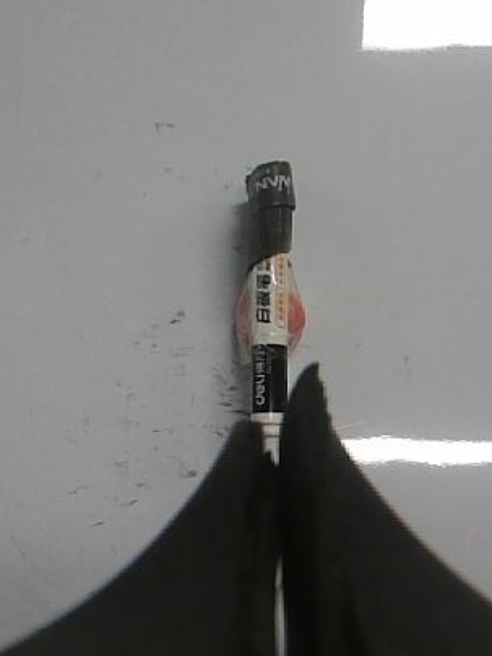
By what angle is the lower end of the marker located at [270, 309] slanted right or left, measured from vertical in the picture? 0 degrees.
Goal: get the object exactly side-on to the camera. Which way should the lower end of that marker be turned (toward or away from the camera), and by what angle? Turn it 5 degrees away from the camera.
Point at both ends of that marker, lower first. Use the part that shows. [270, 458] and [270, 161]
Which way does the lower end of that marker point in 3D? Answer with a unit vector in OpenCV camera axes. [0.00, 1.00, -0.06]
